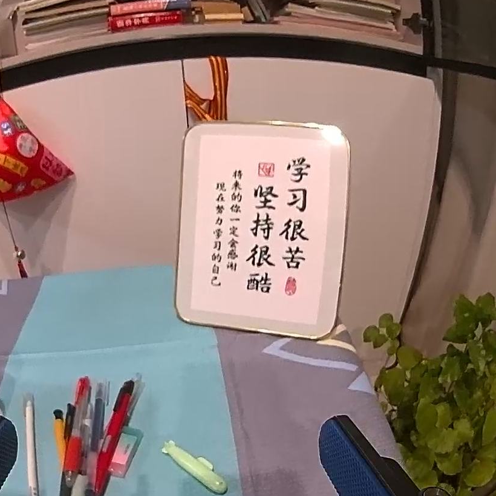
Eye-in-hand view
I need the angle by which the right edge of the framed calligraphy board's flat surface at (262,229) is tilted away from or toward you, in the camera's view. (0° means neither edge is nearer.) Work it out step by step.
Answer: Normal (right, down, forward): [-0.12, 0.03, -0.99]
Result: 5° toward me
